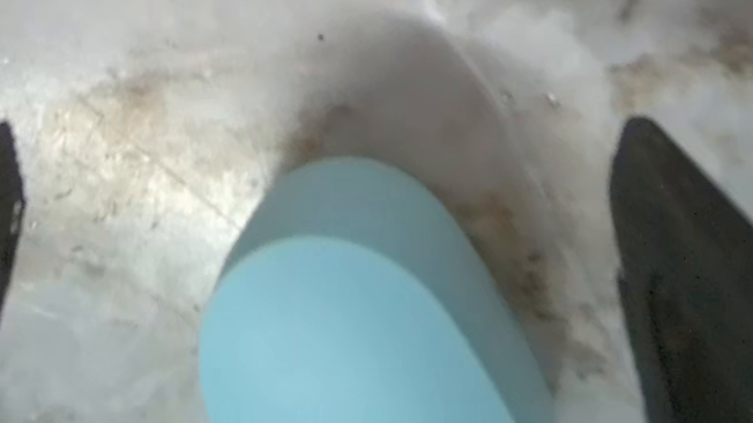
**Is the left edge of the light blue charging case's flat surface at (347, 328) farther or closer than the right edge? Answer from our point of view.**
farther

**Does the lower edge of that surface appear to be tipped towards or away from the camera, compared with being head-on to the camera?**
away

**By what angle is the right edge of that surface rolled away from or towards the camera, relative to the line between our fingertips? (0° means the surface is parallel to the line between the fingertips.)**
towards by 13 degrees

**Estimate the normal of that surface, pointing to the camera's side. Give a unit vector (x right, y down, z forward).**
[-0.17, 0.54, -0.82]

